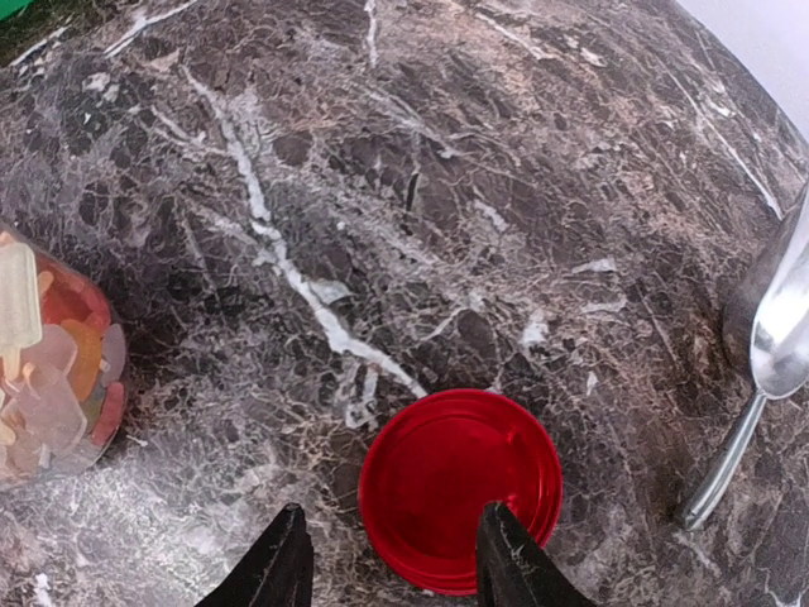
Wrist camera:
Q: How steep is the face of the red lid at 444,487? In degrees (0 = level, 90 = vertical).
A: 2 degrees
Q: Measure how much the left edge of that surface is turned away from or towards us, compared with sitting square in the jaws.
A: 7 degrees towards us
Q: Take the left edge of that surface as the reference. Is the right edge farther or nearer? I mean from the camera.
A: Farther
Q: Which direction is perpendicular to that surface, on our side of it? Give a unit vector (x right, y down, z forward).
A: [0.13, -0.21, -0.97]
